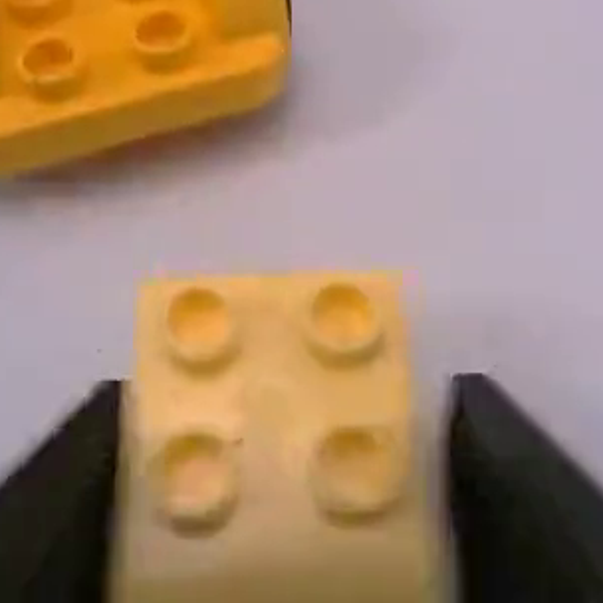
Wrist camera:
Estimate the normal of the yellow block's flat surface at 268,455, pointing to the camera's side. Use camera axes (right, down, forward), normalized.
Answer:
x=0.06, y=-0.38, z=-0.92
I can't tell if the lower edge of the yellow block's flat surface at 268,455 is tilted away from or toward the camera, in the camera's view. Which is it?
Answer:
toward
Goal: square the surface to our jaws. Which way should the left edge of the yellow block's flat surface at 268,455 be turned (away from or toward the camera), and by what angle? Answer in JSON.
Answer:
{"turn": "away", "degrees": 4}
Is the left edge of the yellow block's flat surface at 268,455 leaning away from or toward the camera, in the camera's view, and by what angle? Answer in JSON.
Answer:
{"direction": "toward", "degrees": 2}
